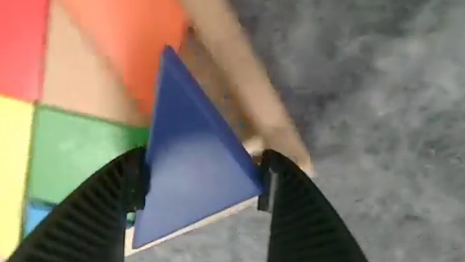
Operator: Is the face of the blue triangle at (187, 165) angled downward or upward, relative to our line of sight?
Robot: down
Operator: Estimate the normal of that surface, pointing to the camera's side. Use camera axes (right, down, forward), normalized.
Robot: [-0.03, 0.47, -0.88]
